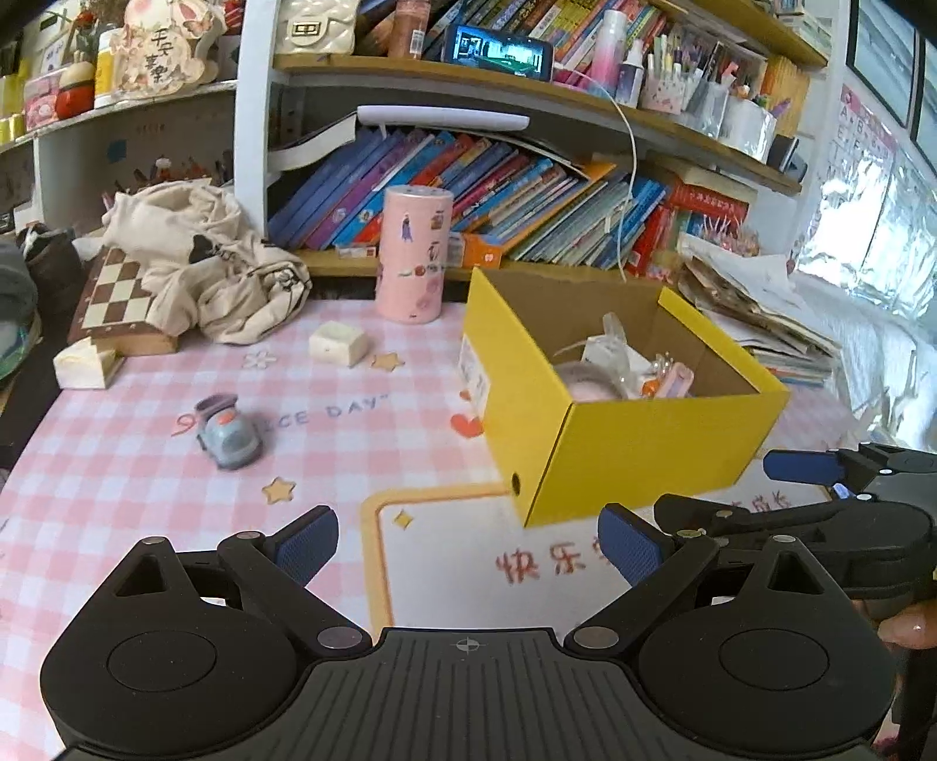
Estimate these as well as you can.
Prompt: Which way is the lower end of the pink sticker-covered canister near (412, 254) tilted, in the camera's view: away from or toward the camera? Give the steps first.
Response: Ends: lower (405, 324); upper (420, 184)
Axis, upper to lower (right, down, forward): [-0.15, 0.84, 0.53]
Result: away from the camera

